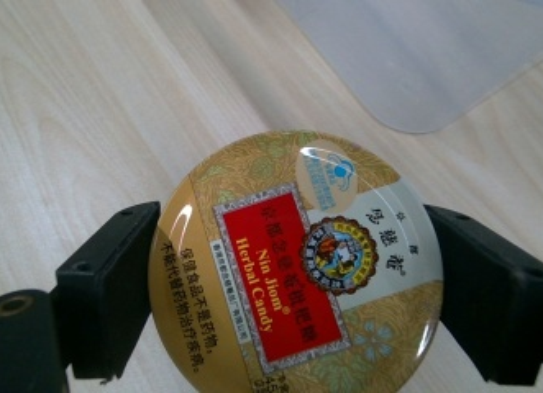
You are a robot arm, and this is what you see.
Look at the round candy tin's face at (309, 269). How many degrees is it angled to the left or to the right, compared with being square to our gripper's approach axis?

To the left by 2°.

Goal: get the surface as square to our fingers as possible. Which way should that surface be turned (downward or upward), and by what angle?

Turn it downward by 27°.

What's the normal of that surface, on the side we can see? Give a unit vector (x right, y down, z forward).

[0.03, -0.16, -0.99]

